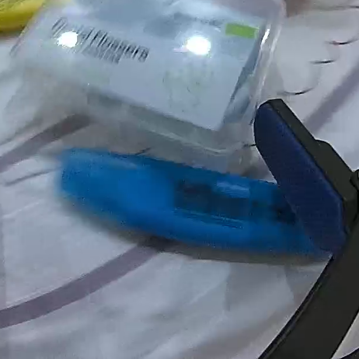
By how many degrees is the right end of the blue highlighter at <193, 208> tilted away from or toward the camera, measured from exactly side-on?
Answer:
Toward the camera by 2 degrees.
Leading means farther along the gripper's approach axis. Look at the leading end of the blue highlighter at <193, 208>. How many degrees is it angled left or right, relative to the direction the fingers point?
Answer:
Left by 65 degrees.
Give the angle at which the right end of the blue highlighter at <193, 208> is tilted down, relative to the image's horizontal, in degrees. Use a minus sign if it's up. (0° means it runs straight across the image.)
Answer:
13
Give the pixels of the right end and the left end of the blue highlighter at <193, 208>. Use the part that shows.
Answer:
<331, 230> and <57, 166>
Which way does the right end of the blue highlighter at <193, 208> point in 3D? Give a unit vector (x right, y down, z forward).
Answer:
x=0.96, y=0.27, z=-0.09
